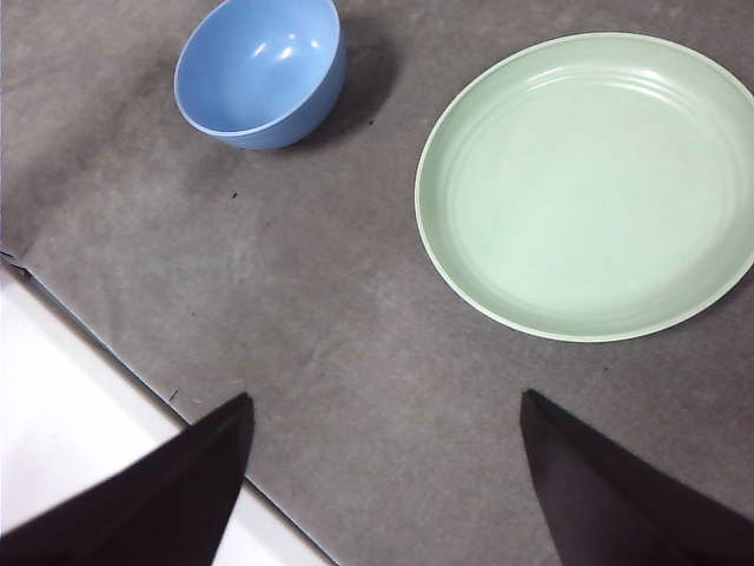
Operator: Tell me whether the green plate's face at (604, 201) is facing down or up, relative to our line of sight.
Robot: Up.
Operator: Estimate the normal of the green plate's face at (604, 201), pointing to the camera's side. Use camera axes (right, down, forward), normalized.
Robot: (-0.32, -0.30, -0.90)
